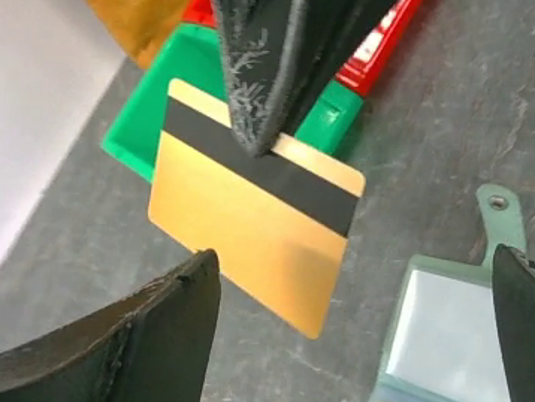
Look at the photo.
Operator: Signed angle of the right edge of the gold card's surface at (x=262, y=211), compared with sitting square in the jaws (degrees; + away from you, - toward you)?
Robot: -35
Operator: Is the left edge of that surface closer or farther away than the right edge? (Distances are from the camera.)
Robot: Farther away
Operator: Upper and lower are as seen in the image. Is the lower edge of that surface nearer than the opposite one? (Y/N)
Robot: N
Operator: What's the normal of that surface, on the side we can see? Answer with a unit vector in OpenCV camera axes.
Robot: [-0.70, 0.11, -0.71]
